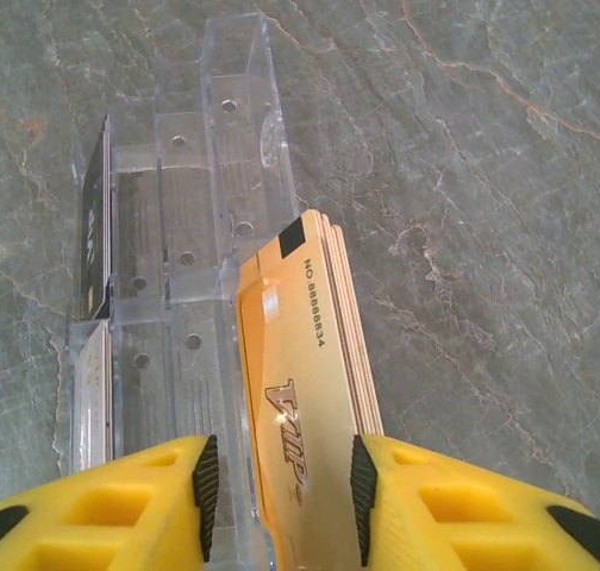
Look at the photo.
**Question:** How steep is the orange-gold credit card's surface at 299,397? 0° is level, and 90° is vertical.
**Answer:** 57 degrees

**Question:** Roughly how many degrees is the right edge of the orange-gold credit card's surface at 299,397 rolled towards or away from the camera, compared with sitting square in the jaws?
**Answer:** Towards by 52 degrees

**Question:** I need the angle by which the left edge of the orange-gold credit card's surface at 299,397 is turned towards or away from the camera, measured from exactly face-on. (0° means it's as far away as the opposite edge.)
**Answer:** Away by 51 degrees

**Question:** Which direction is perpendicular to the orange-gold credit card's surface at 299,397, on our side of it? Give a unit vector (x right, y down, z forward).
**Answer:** (-0.77, -0.11, -0.63)

